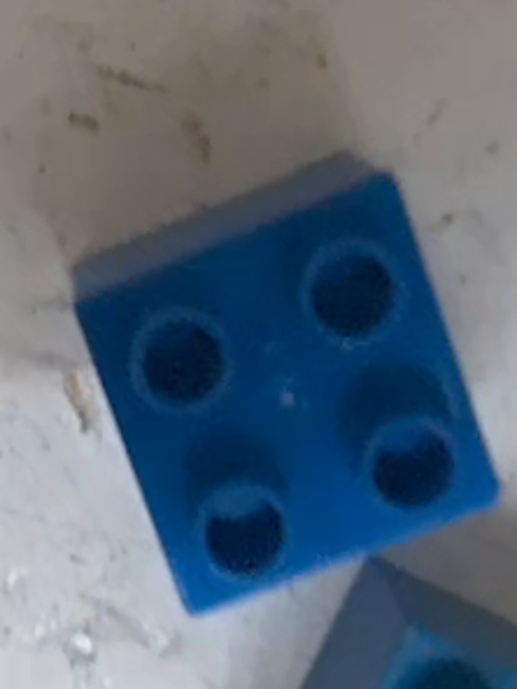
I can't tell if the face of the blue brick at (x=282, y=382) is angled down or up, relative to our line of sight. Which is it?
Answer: Down.
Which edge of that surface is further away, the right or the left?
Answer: Right.
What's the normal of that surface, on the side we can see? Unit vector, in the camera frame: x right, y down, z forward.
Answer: (0.20, 0.18, -0.96)
